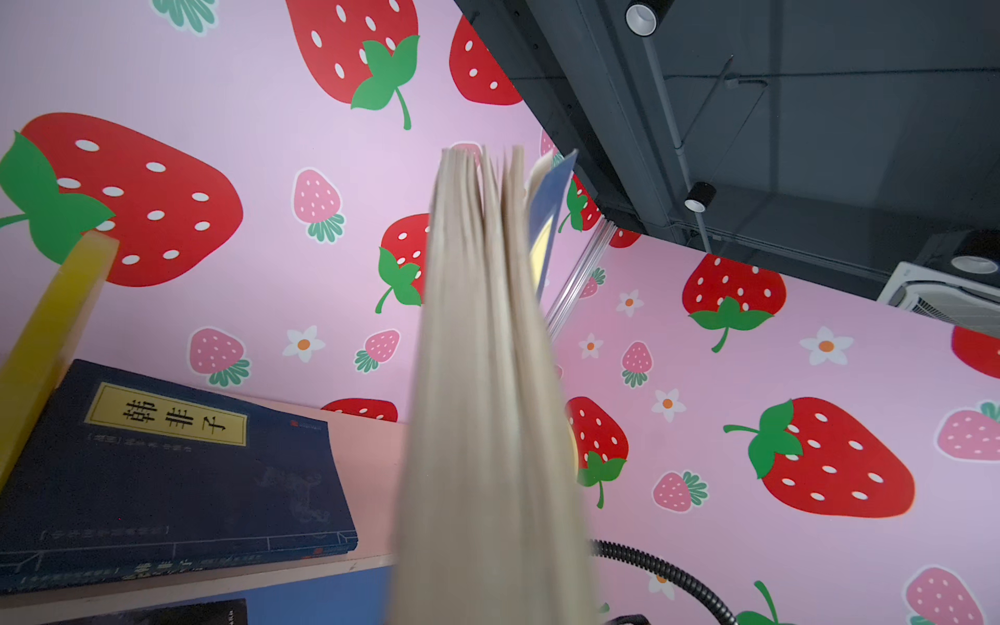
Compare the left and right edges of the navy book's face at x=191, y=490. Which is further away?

right

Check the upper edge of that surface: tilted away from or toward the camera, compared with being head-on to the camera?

away

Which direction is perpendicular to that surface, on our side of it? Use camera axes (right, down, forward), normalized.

x=0.61, y=-0.78, z=-0.11

